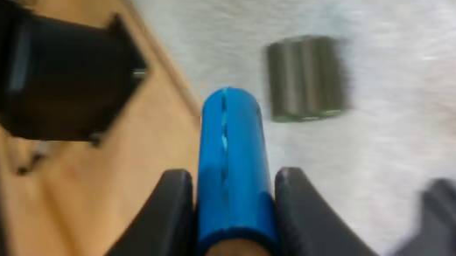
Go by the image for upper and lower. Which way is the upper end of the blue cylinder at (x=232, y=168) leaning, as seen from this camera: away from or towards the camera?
away
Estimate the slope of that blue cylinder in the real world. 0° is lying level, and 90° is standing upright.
38 deg
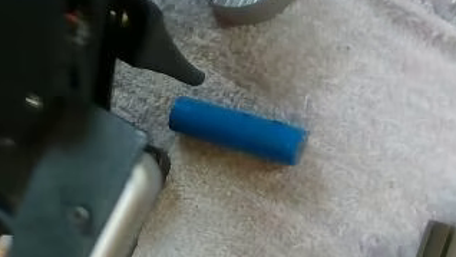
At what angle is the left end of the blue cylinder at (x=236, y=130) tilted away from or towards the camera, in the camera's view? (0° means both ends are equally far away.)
away by 15 deg
